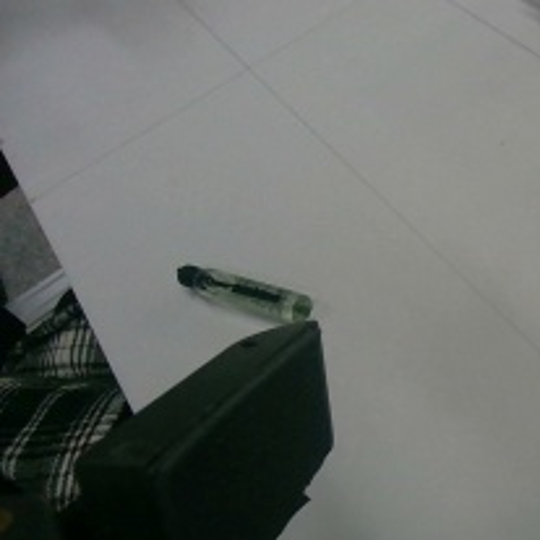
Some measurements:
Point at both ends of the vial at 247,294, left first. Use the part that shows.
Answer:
177,273 and 310,313
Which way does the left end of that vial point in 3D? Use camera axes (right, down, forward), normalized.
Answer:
x=-0.72, y=-0.22, z=0.66
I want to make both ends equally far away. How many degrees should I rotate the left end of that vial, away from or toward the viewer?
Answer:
Turn it toward the viewer by 43°.
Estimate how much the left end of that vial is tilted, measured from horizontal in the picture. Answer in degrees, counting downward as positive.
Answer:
-17
